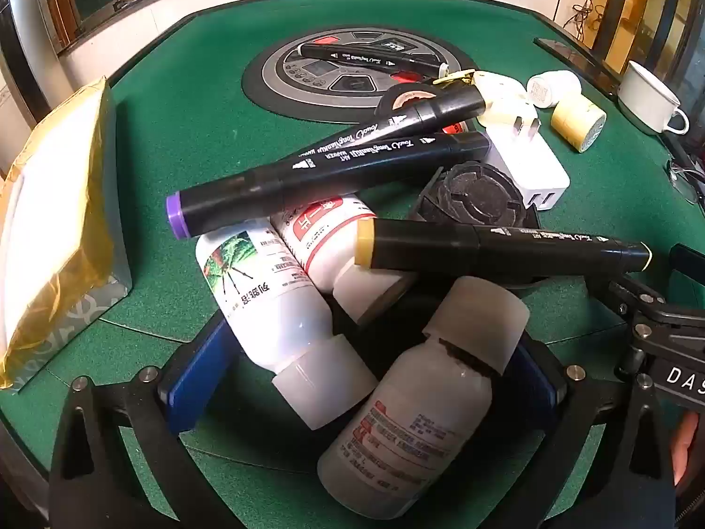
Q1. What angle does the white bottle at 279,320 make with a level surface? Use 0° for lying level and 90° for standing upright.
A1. 10°

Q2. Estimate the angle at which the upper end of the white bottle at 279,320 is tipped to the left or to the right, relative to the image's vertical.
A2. 33° left

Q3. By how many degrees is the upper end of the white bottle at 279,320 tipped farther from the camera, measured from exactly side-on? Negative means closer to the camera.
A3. 12

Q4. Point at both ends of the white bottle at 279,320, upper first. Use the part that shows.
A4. 223,222 and 344,412

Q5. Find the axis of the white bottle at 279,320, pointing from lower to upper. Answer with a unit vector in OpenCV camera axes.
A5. x=-0.58, y=-0.79, z=0.21

